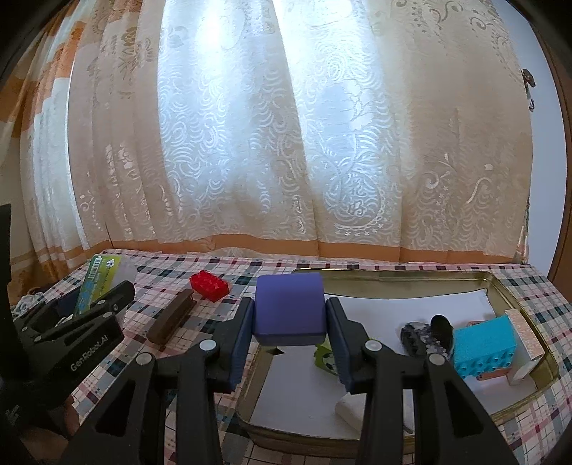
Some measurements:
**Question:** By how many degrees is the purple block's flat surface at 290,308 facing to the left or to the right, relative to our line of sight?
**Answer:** Left by 4°.

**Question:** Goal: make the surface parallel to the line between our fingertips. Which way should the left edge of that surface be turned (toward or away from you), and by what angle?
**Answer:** Turn it toward me by 4°.

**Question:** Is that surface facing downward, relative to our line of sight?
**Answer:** No.

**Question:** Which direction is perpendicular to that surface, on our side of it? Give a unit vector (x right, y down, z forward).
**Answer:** (-0.08, -0.68, -0.73)

